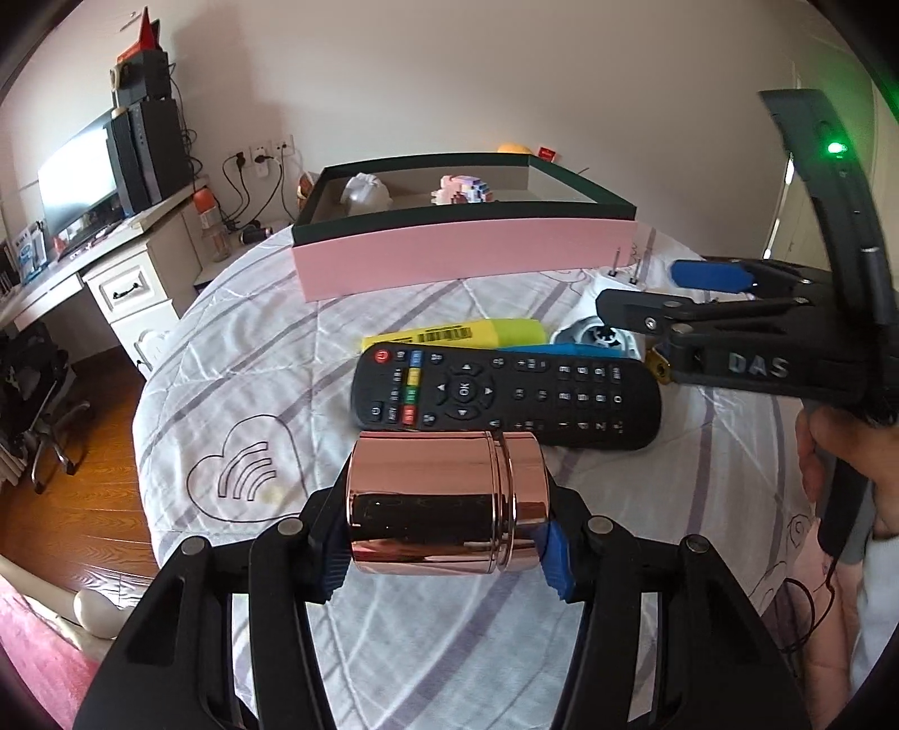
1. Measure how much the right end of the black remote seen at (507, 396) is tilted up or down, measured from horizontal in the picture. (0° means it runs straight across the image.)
5° down
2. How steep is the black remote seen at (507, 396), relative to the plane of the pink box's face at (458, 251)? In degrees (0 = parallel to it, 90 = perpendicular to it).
20°
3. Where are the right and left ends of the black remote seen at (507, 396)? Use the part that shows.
(661, 408) and (352, 381)
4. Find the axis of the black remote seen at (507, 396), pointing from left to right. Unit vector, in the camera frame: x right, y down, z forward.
[0.99, 0.09, -0.10]
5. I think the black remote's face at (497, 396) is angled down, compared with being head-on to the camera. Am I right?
no
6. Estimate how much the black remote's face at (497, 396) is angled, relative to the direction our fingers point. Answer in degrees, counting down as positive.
-38
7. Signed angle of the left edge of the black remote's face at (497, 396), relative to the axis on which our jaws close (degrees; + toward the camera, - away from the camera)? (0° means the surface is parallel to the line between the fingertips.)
-5
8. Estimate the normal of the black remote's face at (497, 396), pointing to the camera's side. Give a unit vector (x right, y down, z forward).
[-0.06, -0.40, -0.91]
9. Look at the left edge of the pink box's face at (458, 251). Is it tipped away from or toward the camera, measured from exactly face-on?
toward the camera
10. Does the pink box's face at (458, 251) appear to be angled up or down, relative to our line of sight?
down
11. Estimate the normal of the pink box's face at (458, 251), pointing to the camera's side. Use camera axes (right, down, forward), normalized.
[0.21, 0.66, -0.72]
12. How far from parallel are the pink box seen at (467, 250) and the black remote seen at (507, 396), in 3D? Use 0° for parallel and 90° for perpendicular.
20°
